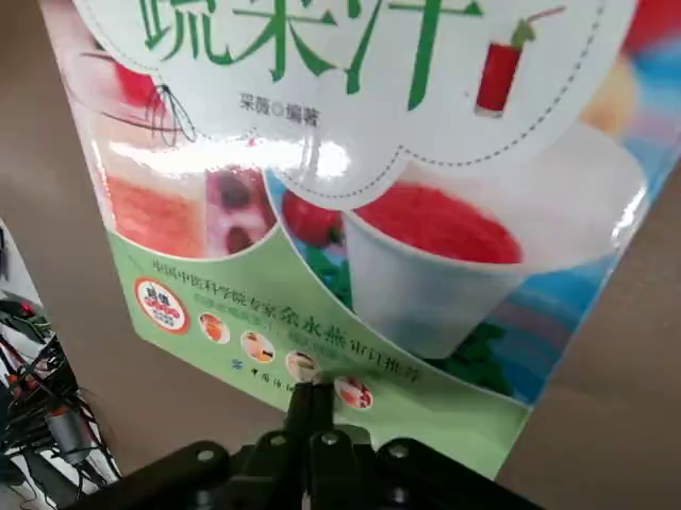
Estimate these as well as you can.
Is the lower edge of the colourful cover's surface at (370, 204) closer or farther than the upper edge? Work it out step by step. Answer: Normal (right, down, forward): [-0.41, 0.45, -0.80]
Result: farther
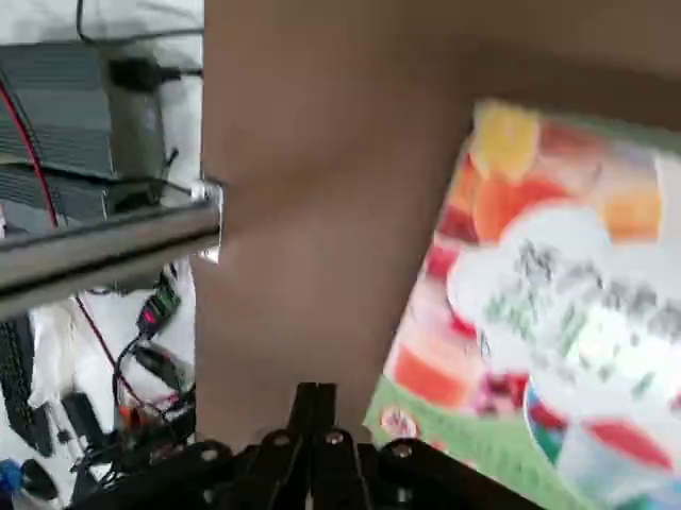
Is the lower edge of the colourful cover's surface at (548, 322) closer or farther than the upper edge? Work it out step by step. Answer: Normal (right, down, forward): [-0.51, 0.28, -0.81]
Result: farther
